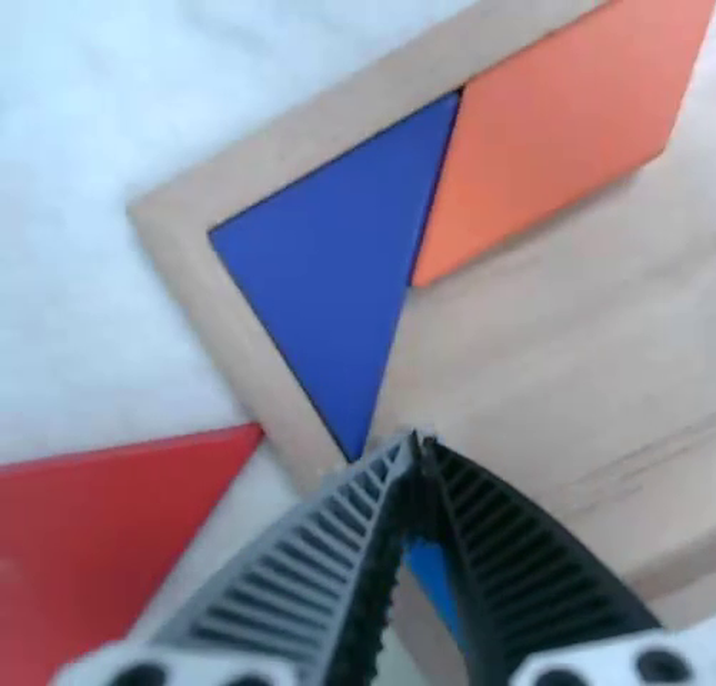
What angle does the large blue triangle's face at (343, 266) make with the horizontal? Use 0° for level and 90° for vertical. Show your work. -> Normal (right, down, forward): x=-0.19, y=0.23, z=-0.95
Up: x=-0.13, y=0.21, z=-0.97
Result: 4°
